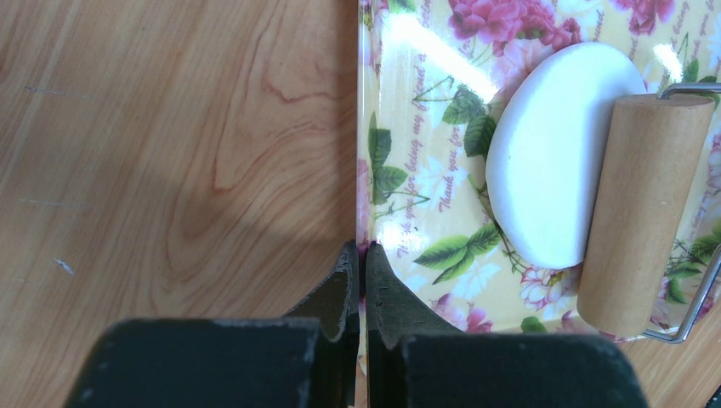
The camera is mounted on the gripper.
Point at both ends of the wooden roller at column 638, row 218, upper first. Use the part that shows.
column 671, row 95 and column 607, row 332
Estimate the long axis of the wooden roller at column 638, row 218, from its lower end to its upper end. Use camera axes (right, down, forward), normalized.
x=-0.05, y=-0.92, z=-0.38
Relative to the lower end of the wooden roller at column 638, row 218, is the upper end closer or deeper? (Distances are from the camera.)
Closer.
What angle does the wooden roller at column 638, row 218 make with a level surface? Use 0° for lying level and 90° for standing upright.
4 degrees.
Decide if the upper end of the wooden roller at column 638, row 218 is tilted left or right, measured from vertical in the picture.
Right.
